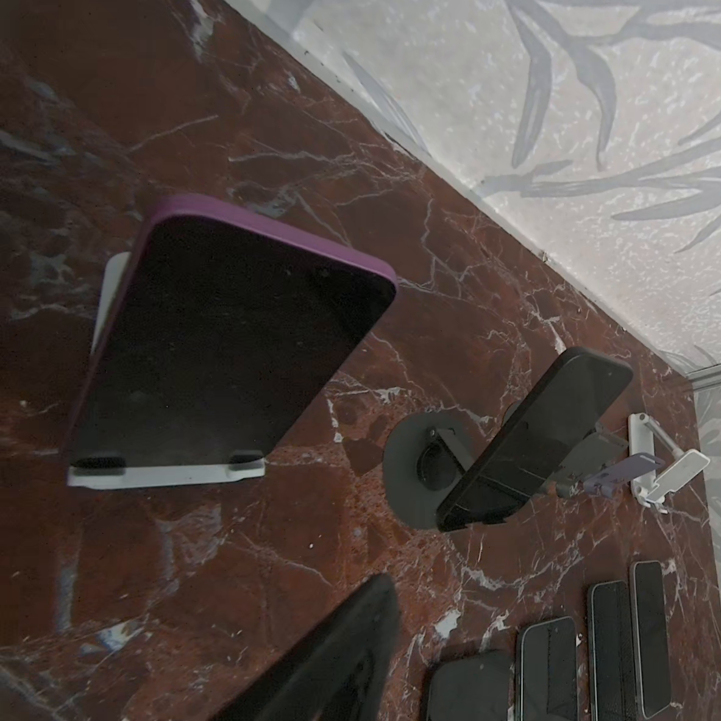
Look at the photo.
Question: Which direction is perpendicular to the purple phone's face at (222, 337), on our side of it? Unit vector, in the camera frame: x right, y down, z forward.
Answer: x=0.13, y=0.82, z=-0.56

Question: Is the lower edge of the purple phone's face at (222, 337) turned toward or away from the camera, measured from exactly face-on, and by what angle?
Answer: Away by 53 deg

